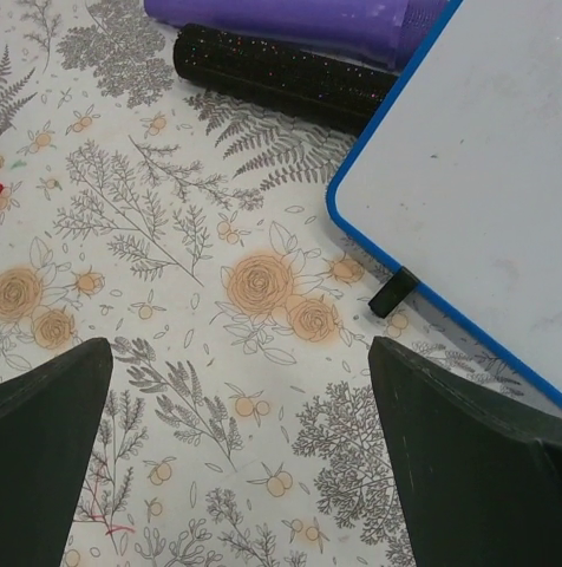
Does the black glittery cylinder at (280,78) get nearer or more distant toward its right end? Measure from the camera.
Nearer
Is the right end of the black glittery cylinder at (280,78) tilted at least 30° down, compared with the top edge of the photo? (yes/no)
No
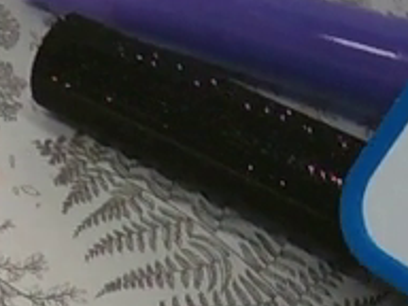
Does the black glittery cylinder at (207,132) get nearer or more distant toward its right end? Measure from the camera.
Nearer
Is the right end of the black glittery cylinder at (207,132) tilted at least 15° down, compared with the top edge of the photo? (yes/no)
Yes
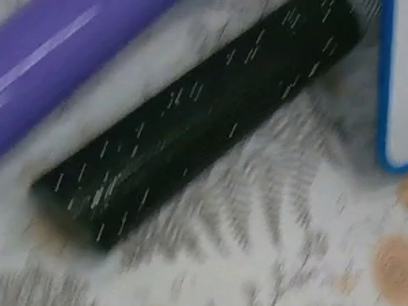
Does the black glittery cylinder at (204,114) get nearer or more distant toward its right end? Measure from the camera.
More distant
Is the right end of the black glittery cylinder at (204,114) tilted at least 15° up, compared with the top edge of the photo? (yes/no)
Yes
